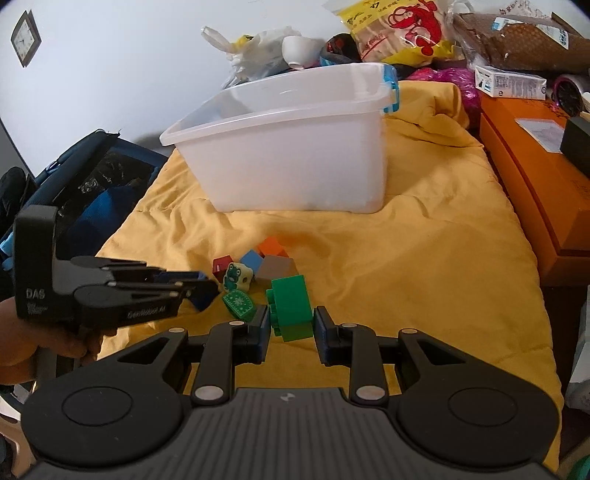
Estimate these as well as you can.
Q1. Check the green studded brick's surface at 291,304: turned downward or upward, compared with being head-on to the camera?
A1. up

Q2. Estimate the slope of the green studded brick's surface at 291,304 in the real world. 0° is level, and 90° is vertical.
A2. 17 degrees

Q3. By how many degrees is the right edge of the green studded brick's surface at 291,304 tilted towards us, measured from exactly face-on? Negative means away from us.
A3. 5

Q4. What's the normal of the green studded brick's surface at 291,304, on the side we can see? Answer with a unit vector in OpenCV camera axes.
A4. [-0.07, -0.51, -0.86]

